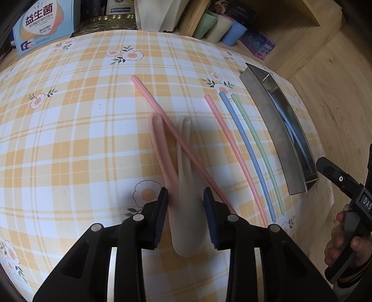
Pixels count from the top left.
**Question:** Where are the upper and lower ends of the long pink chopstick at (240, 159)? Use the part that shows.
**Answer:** (205, 94) and (267, 227)

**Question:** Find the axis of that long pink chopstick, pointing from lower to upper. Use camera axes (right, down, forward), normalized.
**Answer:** [-0.40, -0.89, 0.20]

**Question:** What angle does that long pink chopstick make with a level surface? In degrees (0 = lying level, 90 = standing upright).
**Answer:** 1 deg

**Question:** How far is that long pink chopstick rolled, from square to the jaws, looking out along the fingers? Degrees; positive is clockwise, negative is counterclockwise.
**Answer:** -26

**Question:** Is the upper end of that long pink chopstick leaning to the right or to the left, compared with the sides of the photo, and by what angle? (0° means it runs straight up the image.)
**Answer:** 25 deg to the left

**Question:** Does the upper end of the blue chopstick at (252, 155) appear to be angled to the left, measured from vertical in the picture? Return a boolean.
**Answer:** true

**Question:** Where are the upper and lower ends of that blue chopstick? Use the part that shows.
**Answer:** (220, 91) and (274, 222)

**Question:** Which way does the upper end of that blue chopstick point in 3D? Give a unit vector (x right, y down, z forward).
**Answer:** [-0.34, -0.91, 0.24]

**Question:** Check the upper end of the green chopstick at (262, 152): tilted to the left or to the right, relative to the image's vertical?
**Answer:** to the left

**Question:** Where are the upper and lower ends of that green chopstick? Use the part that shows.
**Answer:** (232, 94) and (283, 214)

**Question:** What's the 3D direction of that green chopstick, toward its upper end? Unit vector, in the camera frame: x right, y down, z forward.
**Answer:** [-0.34, -0.91, 0.24]

